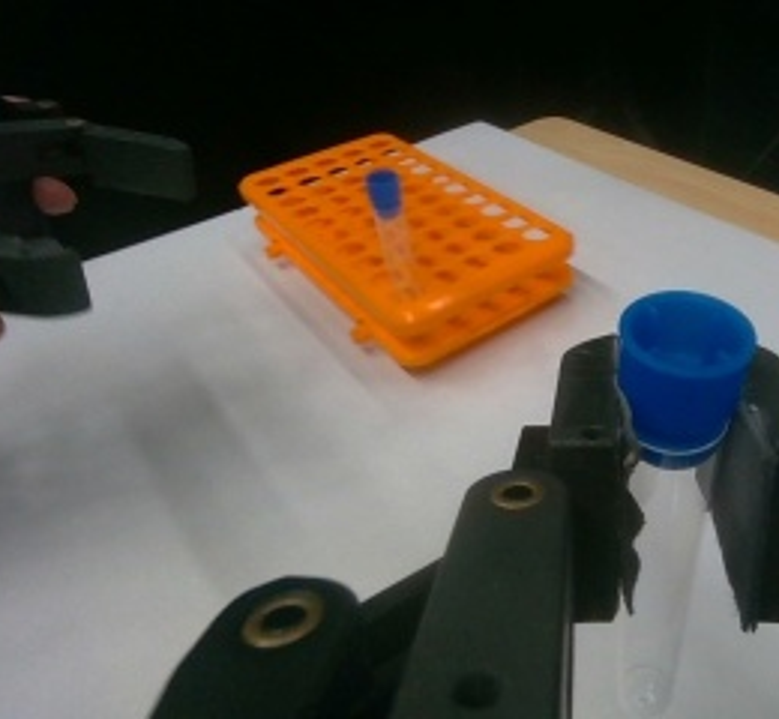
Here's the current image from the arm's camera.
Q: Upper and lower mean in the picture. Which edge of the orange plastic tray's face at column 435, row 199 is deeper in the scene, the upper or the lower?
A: The upper edge
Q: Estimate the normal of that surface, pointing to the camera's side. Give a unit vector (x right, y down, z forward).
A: [-0.23, -0.76, -0.61]
